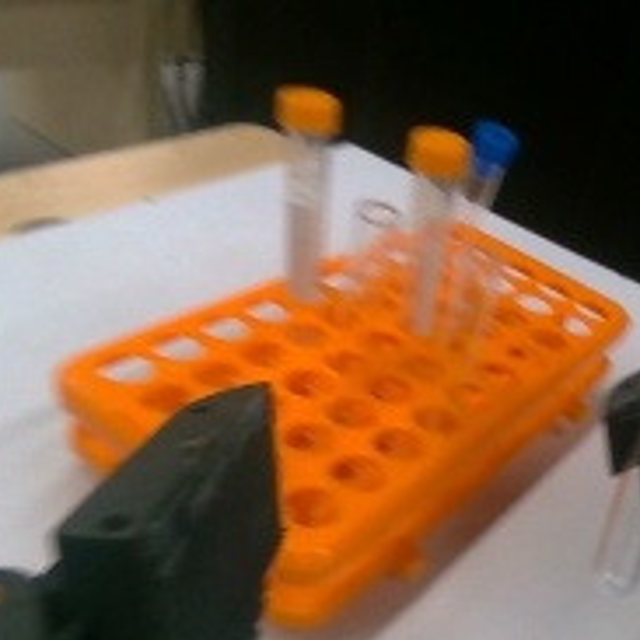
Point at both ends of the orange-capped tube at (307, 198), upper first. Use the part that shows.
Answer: (310, 88) and (304, 301)
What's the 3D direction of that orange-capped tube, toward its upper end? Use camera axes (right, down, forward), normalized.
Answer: x=0.04, y=-0.88, z=-0.48
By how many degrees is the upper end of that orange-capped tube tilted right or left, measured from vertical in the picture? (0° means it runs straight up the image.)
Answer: right by 2°
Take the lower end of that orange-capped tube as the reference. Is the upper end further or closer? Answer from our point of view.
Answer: closer
